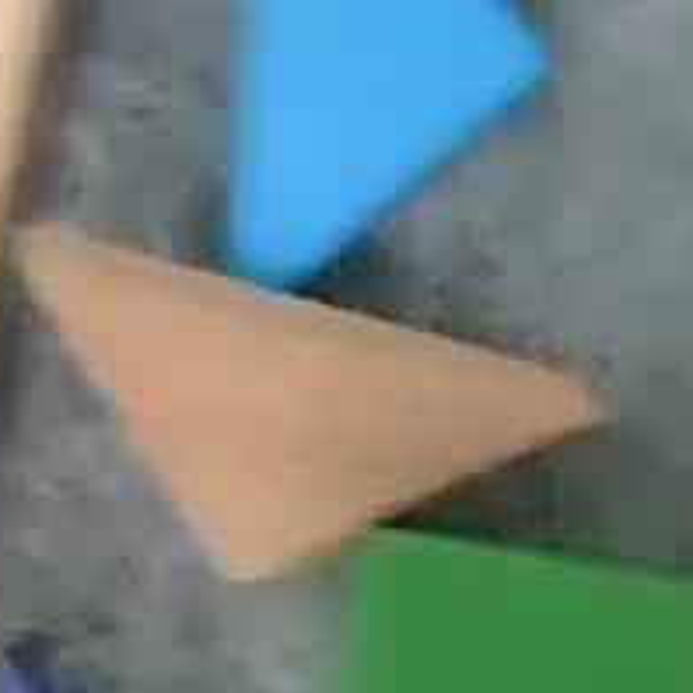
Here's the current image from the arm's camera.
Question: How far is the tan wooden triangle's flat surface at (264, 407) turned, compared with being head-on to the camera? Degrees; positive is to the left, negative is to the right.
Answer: 0

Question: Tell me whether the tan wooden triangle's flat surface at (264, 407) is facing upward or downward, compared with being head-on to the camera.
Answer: Down

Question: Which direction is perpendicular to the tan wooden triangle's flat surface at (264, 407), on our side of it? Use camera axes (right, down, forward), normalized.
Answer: [0.04, 0.40, -0.92]

